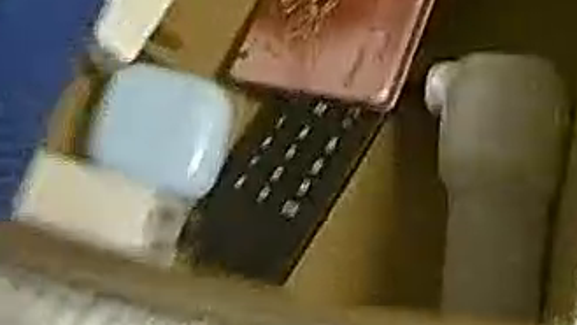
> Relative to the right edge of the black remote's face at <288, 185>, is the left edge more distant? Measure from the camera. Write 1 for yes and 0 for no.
1
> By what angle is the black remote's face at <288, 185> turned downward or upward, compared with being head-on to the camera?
Upward by 16 degrees
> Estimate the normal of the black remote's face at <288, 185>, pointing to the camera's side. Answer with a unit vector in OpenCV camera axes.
[-0.34, -0.27, -0.90]
